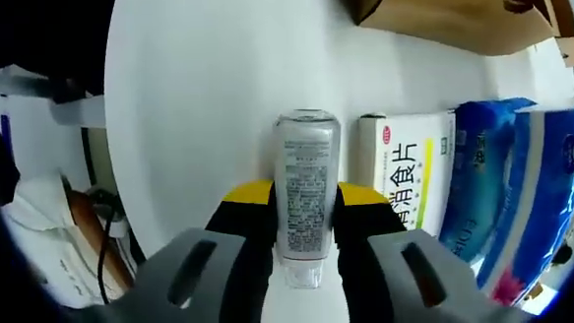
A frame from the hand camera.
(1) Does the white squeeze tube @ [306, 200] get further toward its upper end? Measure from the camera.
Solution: Nope.
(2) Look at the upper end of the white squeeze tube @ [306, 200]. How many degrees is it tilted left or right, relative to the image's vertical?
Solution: Right by 3 degrees.
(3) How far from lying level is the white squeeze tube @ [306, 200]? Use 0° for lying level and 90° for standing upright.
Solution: 2 degrees.
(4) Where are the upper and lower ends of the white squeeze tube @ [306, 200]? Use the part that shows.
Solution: [310, 109] and [300, 287]
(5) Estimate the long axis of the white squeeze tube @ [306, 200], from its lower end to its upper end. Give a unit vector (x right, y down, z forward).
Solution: x=0.03, y=-0.96, z=-0.27
